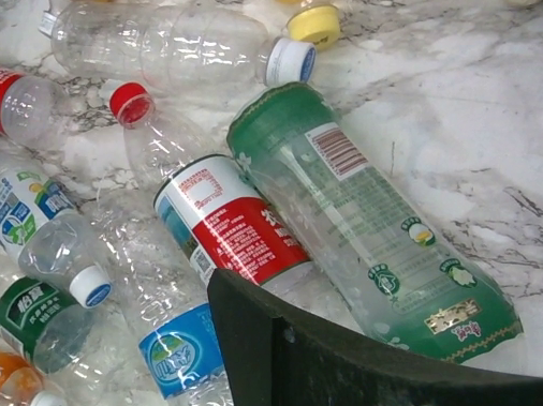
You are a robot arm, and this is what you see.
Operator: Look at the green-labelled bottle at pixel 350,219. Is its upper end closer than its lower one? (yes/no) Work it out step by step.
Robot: Ends: upper 255,99; lower 463,362
Axis, lower to upper (right, down, forward): [-0.53, -0.79, 0.30]
Result: no
